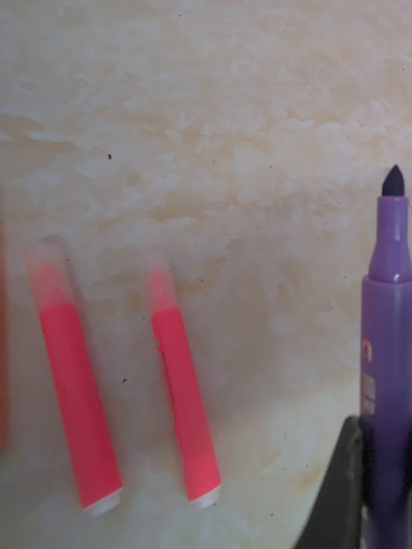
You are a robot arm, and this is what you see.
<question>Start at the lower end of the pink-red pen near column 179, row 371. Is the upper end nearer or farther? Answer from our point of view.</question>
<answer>farther</answer>
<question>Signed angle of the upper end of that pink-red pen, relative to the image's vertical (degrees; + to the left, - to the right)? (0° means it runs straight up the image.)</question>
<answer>13</answer>
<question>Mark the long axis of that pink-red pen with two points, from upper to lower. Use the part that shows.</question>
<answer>column 150, row 249 and column 210, row 504</answer>
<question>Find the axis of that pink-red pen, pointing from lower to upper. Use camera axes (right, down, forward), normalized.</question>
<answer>(-0.25, -0.90, 0.37)</answer>
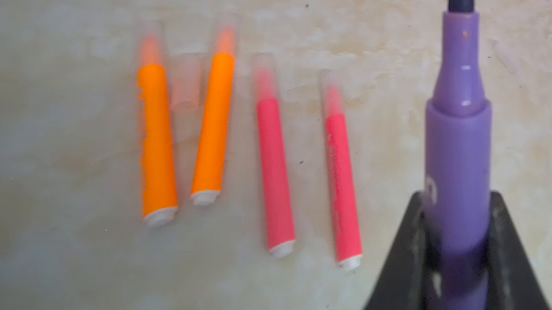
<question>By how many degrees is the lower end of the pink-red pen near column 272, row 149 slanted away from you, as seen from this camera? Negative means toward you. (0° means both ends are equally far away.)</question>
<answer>-22</answer>
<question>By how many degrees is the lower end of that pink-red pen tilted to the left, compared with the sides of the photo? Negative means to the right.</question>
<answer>-6</answer>
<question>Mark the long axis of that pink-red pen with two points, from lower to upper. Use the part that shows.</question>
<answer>column 282, row 256 and column 262, row 54</answer>
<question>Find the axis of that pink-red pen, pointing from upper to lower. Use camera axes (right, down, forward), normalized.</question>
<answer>(0.17, 0.93, -0.34)</answer>
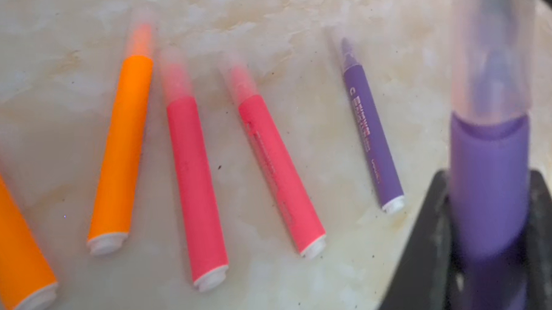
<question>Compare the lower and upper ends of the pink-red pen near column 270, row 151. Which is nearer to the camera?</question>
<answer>the lower end</answer>
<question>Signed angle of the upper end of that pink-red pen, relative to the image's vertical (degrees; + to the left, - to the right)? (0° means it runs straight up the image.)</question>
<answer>23</answer>
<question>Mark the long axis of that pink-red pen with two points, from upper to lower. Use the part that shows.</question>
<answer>column 228, row 53 and column 315, row 256</answer>
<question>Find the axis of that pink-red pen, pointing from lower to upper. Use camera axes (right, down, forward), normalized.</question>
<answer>(-0.44, -0.85, 0.28)</answer>
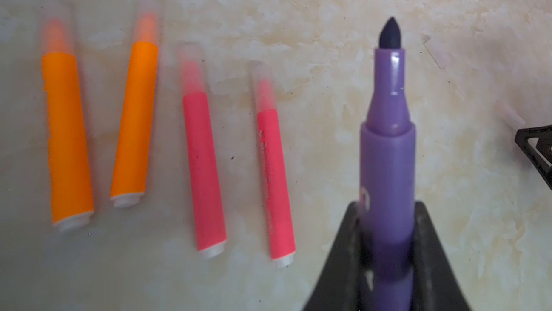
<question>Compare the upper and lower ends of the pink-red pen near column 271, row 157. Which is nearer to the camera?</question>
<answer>the lower end</answer>
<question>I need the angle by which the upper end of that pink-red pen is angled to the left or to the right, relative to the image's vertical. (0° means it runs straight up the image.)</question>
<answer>to the left by 8 degrees</answer>
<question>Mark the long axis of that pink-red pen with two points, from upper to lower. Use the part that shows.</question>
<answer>column 258, row 63 and column 286, row 265</answer>
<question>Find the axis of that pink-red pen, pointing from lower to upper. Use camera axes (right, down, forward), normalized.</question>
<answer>(-0.20, -0.97, 0.17)</answer>
